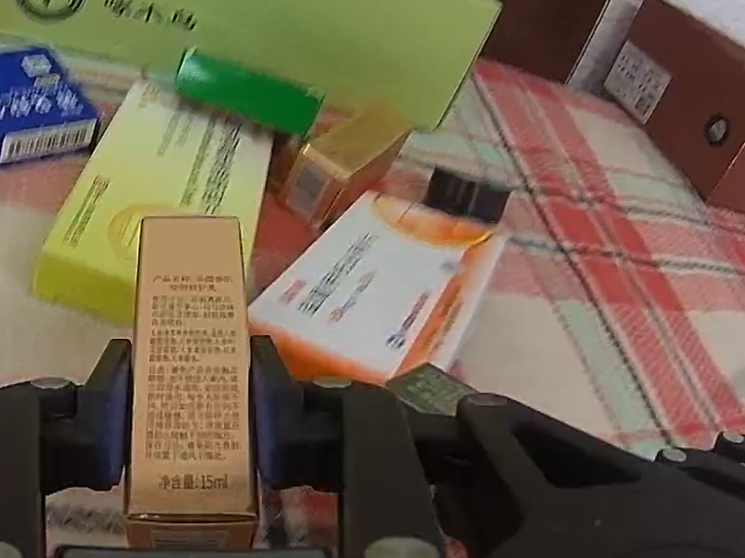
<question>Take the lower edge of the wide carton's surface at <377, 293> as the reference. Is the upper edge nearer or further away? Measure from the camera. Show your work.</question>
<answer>Normal (right, down, forward): (0.25, -0.80, -0.55)
Result: further away</answer>
